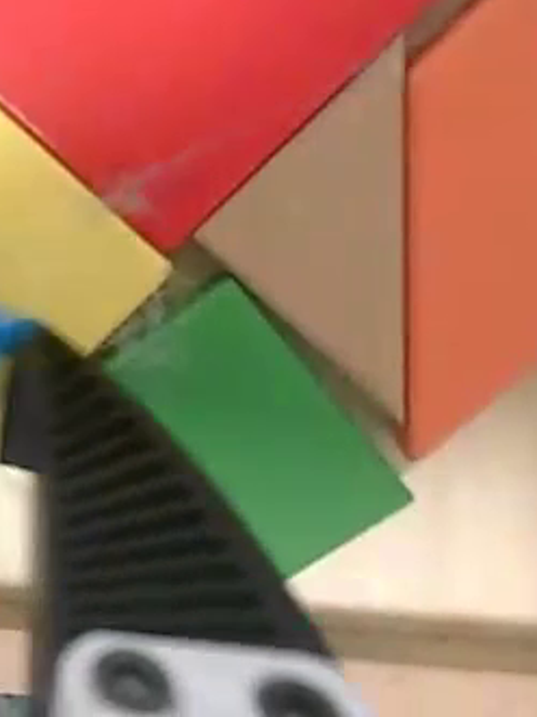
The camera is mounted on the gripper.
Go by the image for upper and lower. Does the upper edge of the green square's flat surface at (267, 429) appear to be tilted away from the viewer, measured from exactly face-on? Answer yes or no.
no

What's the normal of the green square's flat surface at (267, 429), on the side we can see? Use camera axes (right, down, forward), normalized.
[0.09, 0.27, -0.96]

